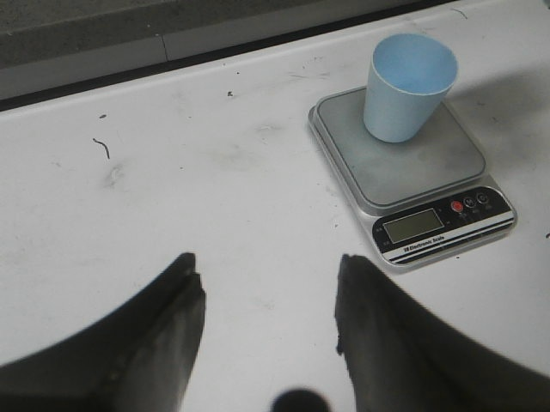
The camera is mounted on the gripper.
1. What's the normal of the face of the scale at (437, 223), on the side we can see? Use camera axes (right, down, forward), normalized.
x=0.10, y=-0.32, z=-0.94
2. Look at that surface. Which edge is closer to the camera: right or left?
Left
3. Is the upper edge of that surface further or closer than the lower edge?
Further
